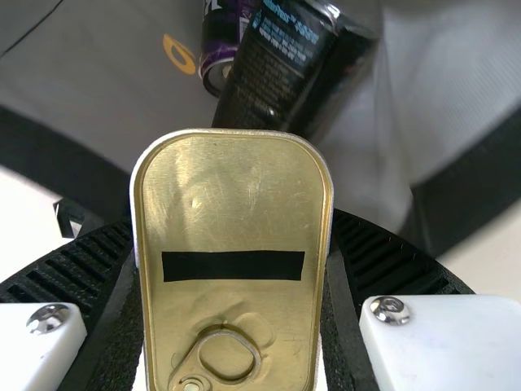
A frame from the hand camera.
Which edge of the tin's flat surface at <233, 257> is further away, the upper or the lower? the lower edge
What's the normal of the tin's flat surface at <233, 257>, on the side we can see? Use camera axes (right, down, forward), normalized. [0.08, 0.14, -0.99]
